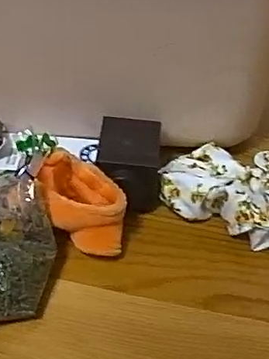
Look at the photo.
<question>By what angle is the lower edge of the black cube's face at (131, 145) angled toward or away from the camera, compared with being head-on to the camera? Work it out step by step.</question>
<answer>Normal (right, down, forward): x=0.08, y=-0.73, z=-0.67
Result: 51 deg toward</answer>
